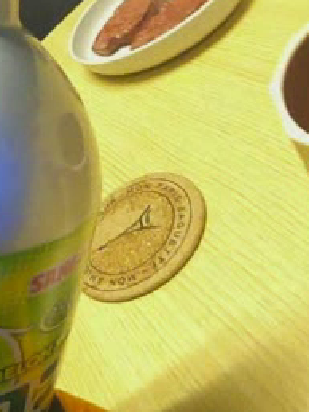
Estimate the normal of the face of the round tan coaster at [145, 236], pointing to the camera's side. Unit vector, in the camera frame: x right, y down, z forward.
(-0.50, -0.55, -0.67)

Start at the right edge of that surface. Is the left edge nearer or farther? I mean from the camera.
Farther

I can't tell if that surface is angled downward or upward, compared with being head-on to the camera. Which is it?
Up

